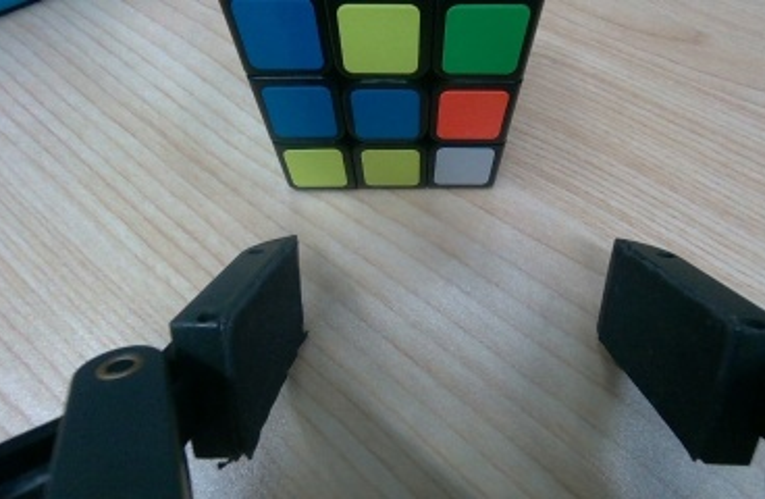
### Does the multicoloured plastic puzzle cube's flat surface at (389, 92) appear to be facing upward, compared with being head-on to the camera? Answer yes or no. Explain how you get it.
Normal (right, down, forward): x=-0.03, y=0.87, z=-0.49
Result: no

